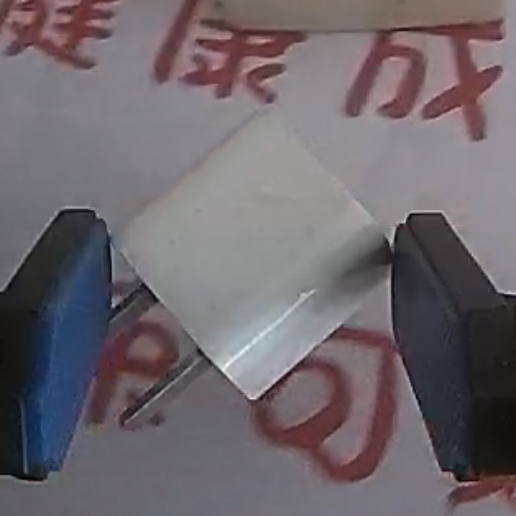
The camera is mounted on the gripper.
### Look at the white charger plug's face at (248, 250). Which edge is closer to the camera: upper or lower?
Lower.

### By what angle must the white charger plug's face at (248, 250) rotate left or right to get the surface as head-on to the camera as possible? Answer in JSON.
{"turn": "right", "degrees": 7}

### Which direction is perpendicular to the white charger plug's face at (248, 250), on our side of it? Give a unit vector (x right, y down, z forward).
[-0.11, -0.27, -0.96]

